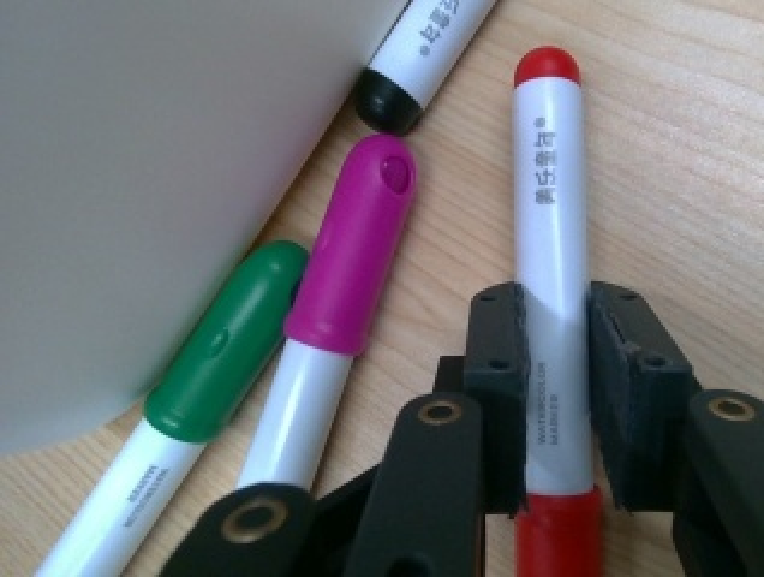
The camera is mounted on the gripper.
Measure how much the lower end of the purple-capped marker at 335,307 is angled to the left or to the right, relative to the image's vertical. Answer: 19 degrees left.
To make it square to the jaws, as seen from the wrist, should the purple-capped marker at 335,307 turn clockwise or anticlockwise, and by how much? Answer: Turn it 19 degrees anticlockwise.
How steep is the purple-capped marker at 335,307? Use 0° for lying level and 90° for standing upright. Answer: 2 degrees.
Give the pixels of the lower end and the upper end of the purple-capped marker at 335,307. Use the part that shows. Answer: 272,493 and 393,137
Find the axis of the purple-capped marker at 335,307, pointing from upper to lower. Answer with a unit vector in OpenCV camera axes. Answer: x=-0.31, y=0.95, z=0.05
